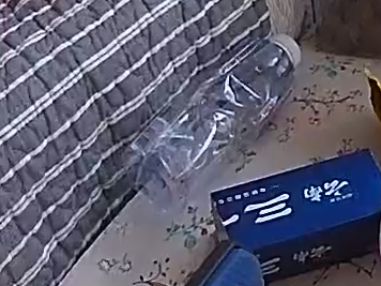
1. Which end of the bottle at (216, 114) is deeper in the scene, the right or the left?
the right end
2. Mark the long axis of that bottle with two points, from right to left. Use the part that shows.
(295, 42) and (139, 189)
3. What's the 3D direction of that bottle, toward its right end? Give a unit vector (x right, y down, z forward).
[0.62, -0.58, 0.53]
